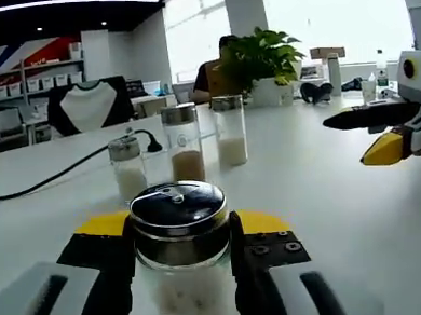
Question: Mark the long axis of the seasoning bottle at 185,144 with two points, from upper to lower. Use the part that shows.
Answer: 177,105 and 192,182

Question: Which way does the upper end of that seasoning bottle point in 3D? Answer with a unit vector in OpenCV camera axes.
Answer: (-0.17, -0.94, -0.28)

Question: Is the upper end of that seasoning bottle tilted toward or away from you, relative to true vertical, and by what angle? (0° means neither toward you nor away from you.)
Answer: Away from me by 3°.

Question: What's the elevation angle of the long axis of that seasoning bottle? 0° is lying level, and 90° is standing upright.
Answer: 86°.

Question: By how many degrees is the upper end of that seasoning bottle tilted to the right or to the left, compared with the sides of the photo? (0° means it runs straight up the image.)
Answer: To the left by 11°.

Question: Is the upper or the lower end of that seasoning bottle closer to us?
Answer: The upper end.

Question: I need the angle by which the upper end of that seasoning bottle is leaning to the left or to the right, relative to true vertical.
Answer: To the left by 2°.

